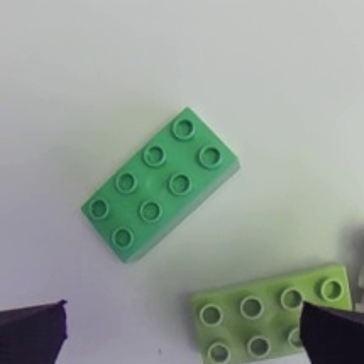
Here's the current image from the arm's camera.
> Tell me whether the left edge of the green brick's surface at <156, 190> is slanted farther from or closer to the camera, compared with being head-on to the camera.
Farther.
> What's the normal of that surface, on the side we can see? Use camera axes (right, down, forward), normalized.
x=-0.21, y=-0.16, z=-0.97
